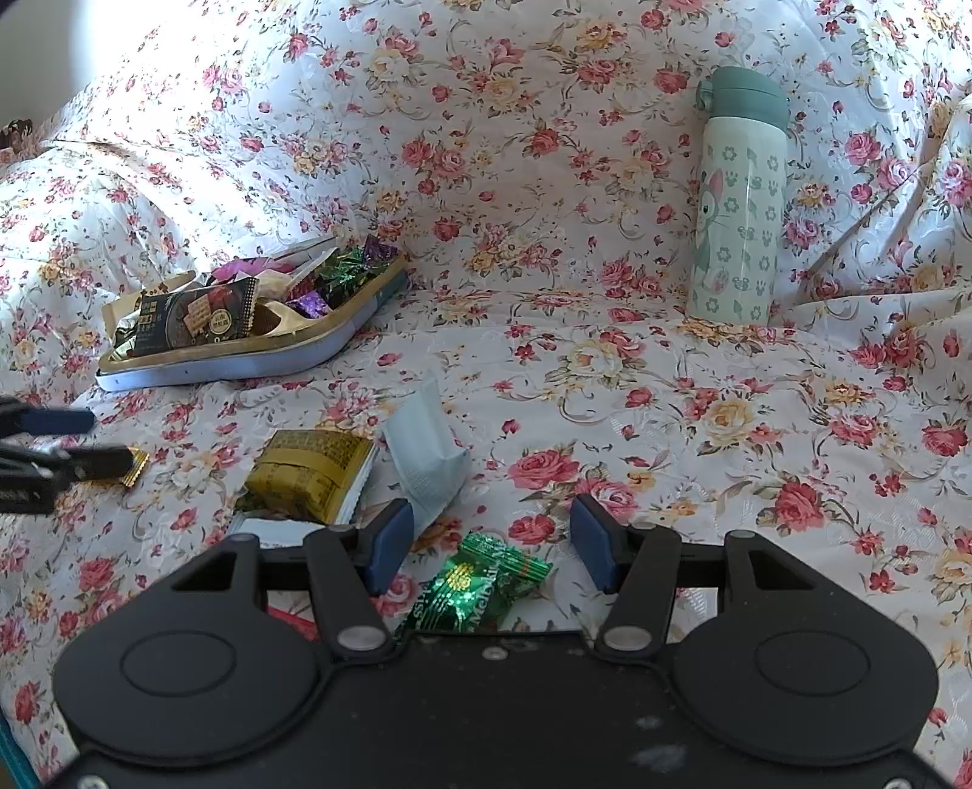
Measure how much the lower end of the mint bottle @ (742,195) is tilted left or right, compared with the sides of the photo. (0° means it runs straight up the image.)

4 deg left

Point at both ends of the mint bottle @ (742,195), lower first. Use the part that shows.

(726,324) and (744,67)

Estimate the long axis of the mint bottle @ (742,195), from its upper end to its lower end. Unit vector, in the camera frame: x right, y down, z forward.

[-0.03, 0.92, 0.39]

